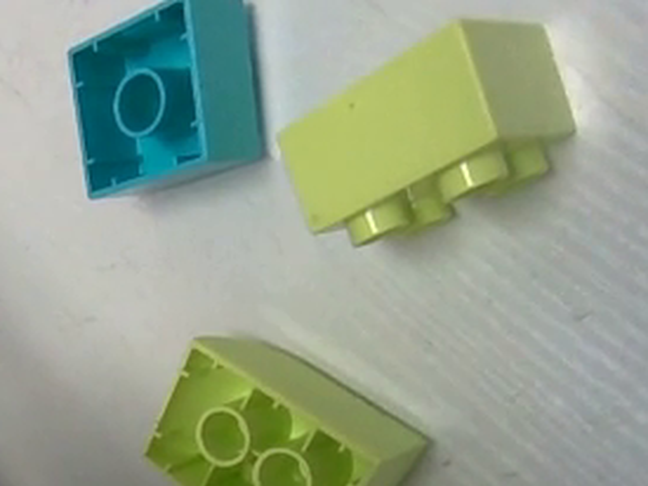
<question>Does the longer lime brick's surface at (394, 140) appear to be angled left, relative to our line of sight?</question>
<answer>yep</answer>
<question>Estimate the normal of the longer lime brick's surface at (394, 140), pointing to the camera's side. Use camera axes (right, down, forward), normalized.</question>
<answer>x=-0.48, y=0.05, z=-0.87</answer>
